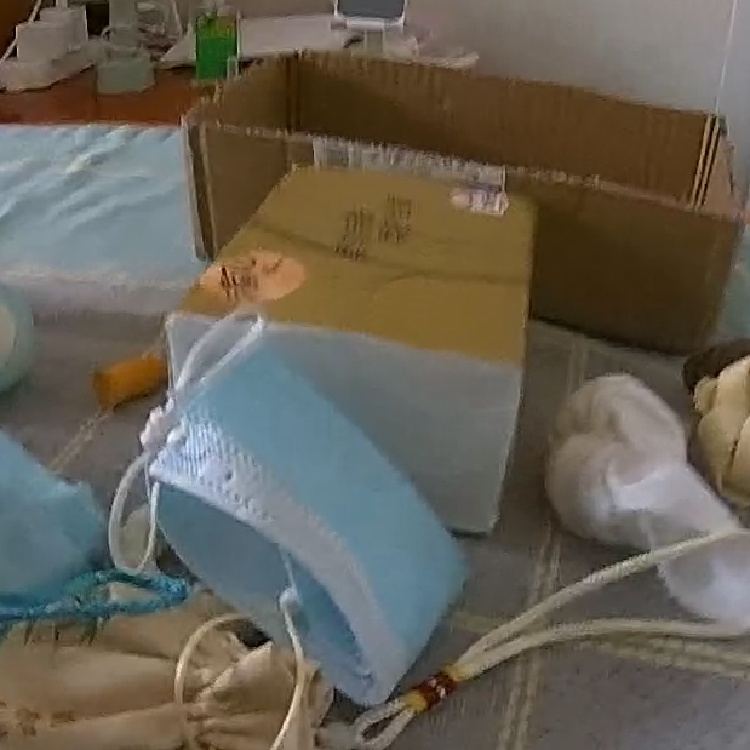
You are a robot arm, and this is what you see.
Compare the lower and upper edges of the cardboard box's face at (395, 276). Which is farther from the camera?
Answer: Upper.
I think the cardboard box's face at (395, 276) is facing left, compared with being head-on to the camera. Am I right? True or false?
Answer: False.
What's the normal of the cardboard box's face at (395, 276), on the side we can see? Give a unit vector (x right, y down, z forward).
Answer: [0.08, -0.84, -0.54]
